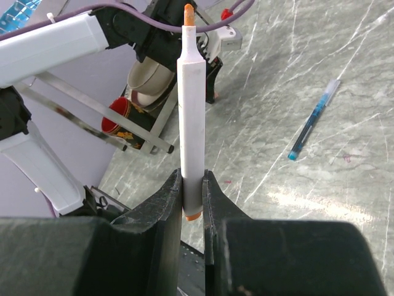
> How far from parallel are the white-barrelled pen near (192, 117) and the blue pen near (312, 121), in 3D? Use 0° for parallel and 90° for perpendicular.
40°.
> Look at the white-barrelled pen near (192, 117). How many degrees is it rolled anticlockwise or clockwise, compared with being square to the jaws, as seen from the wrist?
0°.
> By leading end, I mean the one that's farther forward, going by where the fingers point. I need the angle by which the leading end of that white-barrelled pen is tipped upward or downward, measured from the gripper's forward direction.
66° upward.
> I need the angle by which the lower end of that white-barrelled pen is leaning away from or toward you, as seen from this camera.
23° away from me.
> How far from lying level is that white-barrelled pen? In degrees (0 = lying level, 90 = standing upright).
40°.
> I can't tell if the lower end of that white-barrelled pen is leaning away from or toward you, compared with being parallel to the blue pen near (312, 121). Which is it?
Away from me.
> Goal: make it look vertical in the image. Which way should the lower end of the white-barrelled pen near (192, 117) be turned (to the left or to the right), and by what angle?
Turn it 1° to the left.
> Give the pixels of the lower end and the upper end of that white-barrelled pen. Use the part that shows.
(193, 220) and (190, 4)
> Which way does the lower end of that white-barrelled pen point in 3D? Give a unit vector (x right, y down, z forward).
(0.01, 0.90, 0.44)
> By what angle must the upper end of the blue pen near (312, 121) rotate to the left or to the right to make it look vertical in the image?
Turn it 30° to the left.
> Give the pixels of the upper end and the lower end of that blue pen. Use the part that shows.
(336, 79) and (290, 159)
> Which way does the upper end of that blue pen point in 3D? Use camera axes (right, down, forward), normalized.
(0.51, -0.86, 0.01)
